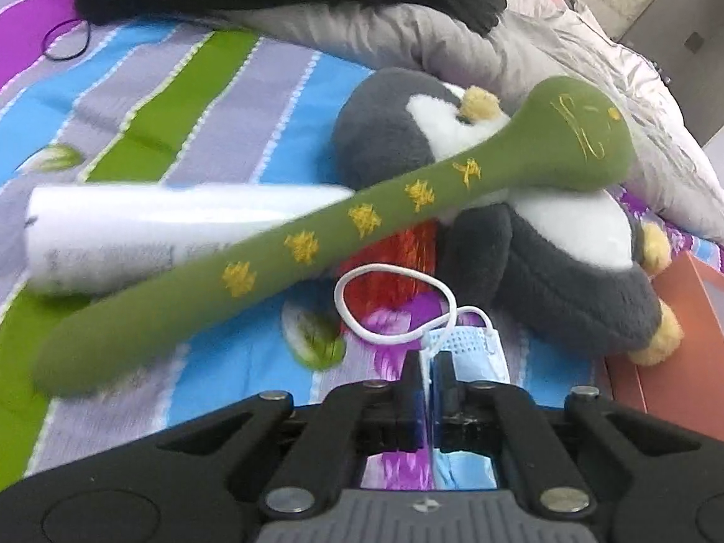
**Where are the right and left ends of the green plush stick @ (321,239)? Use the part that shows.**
(622,114) and (34,380)

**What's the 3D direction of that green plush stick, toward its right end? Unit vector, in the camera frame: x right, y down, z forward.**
(0.84, -0.42, 0.35)

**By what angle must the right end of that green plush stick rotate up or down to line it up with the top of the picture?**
Turn it 24 deg down

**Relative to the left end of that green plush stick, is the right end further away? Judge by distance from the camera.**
Yes

